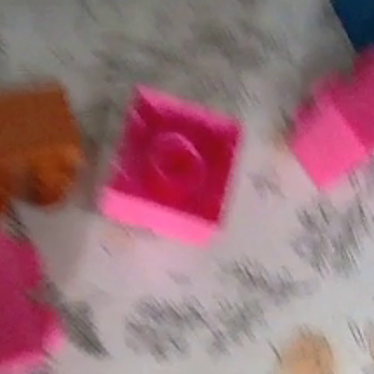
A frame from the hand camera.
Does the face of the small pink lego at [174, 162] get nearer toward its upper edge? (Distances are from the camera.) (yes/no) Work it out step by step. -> Normal (right, down, forward): x=0.23, y=-0.34, z=-0.91
Result: No.
